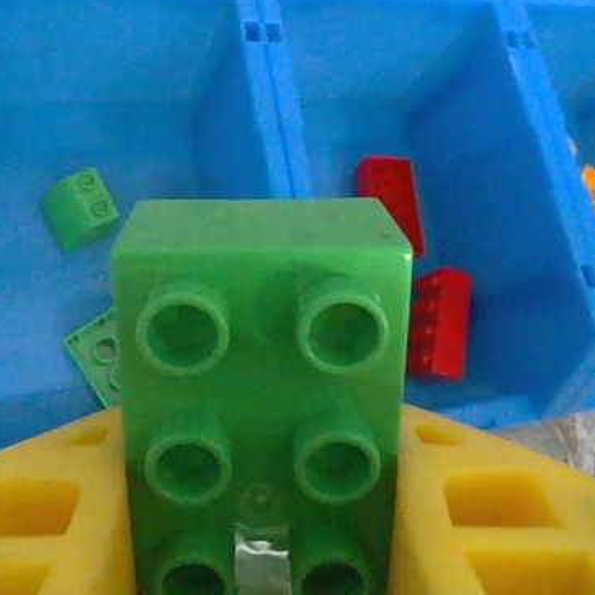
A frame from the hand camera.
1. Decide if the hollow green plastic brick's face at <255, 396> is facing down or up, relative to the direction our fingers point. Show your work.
Normal (right, down, forward): x=0.10, y=0.35, z=-0.93
Fingers: x=-0.05, y=-0.56, z=0.83
Result: up
